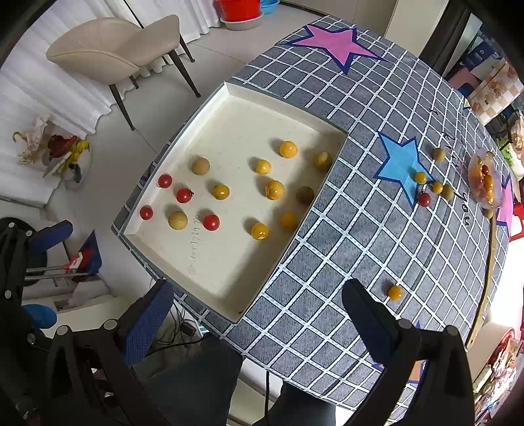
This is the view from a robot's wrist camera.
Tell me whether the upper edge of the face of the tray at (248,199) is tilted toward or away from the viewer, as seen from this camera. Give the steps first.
Normal (right, down, forward): [-0.06, -0.17, -0.98]
Result: away
